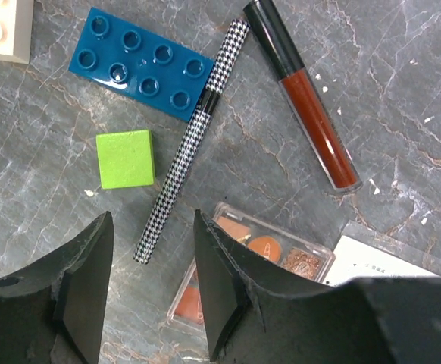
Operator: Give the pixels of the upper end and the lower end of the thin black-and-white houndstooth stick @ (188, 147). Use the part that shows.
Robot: (242, 20) and (139, 262)
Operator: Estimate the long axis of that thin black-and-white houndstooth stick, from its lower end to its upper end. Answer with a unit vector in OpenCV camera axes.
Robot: [0.41, -0.91, -0.11]
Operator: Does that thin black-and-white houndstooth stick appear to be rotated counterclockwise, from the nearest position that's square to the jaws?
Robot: no
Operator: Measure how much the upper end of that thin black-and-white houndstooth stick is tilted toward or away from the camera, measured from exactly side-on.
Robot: toward the camera by 3°
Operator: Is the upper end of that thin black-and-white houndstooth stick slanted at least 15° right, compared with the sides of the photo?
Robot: yes
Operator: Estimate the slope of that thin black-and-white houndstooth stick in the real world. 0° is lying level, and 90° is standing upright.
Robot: 3°
